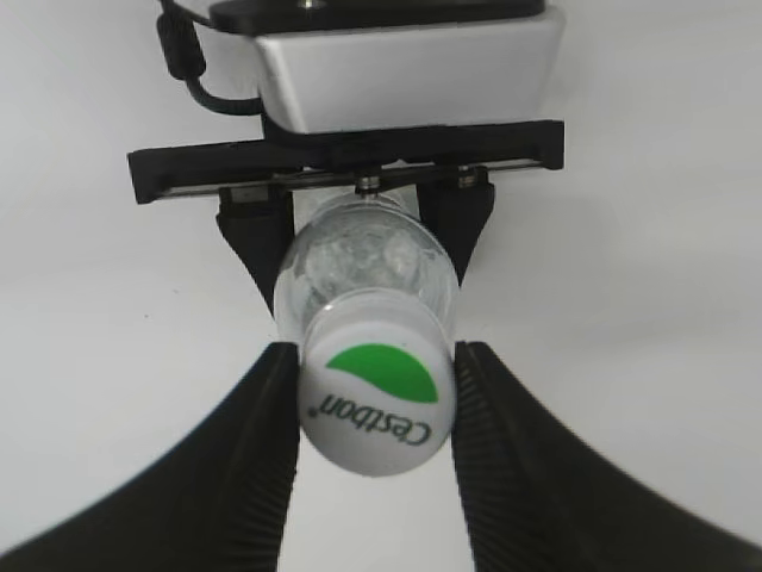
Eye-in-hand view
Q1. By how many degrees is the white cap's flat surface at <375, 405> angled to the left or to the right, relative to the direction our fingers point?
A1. 1 degree left

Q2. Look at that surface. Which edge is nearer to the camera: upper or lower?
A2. upper

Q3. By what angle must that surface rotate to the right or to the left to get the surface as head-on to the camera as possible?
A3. turn it 1 degree right

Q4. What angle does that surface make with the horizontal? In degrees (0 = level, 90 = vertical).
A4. 6 degrees

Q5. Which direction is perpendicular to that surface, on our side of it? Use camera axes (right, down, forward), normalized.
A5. (0.00, 0.23, -0.97)

